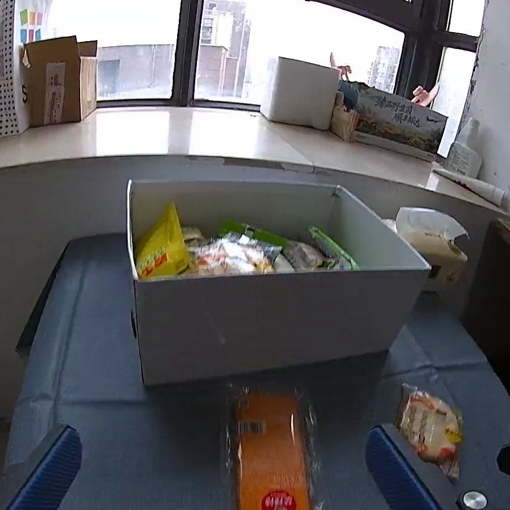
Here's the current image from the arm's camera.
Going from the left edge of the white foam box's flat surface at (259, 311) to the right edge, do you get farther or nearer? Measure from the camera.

farther

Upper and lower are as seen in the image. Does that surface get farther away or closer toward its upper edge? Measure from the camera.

closer

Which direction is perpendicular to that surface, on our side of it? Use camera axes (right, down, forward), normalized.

x=0.31, y=0.53, z=-0.79

